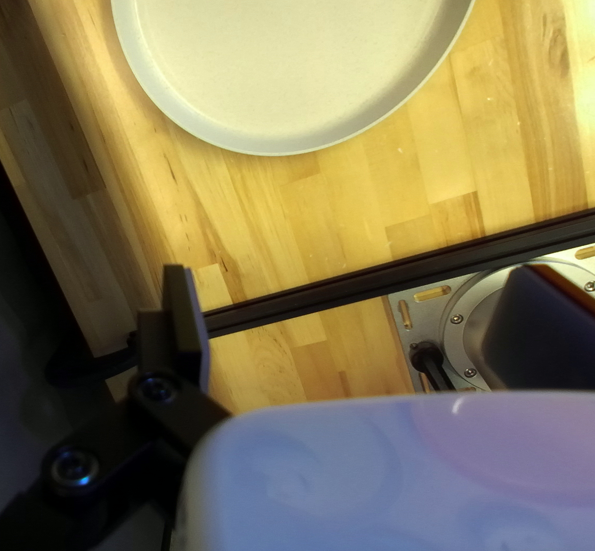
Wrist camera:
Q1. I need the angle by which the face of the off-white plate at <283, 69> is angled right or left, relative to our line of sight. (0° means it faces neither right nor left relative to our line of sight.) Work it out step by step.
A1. Normal (right, down, forward): [0.09, 0.39, -0.92]
Result: 4 degrees right

